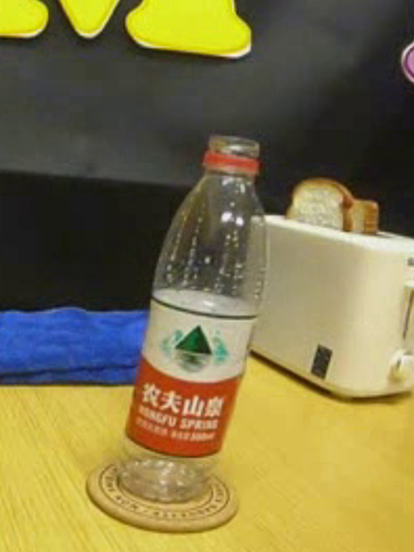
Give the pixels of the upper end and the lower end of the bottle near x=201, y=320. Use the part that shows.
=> x=229, y=136 and x=155, y=501
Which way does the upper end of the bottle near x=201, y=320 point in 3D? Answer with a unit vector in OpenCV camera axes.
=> x=0.16, y=-0.98, z=-0.07
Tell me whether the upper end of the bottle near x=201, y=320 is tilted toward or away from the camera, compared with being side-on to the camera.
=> toward
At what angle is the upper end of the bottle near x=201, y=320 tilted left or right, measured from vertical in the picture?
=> 12° right
